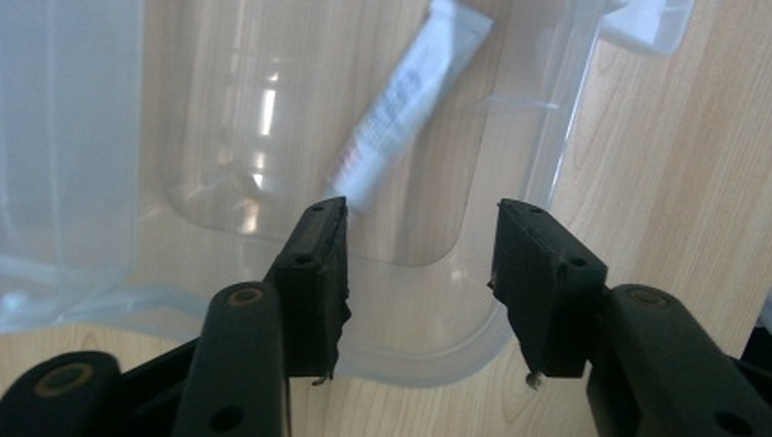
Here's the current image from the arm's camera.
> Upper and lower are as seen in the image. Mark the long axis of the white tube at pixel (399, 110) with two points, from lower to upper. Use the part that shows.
(332, 202) and (475, 6)
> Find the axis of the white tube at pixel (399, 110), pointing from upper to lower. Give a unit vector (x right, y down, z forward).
(-0.60, 0.77, 0.22)
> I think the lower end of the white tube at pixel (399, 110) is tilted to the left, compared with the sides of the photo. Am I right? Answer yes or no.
yes
